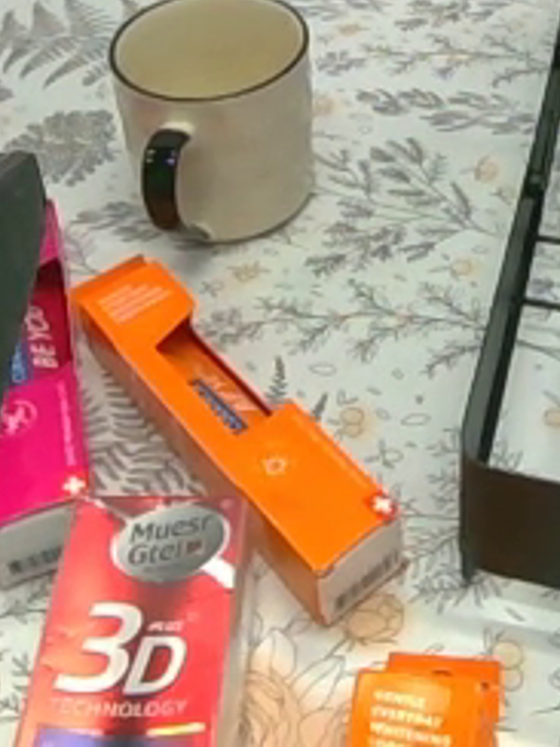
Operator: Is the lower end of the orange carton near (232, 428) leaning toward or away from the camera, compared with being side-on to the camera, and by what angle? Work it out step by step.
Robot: Ends: lower (382, 586); upper (89, 277)
Axis, upper to lower (right, down, forward): x=0.59, y=0.54, z=-0.60
Result: 38° toward the camera
